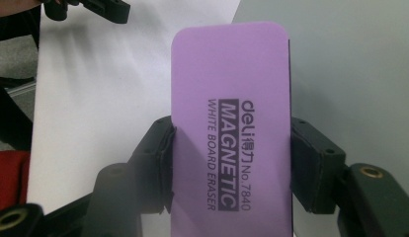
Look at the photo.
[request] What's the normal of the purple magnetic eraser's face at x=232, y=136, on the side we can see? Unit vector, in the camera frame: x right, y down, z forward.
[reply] [-0.16, -0.04, -0.99]
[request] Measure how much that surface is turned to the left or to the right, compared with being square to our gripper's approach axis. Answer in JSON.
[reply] {"direction": "left", "degrees": 9}
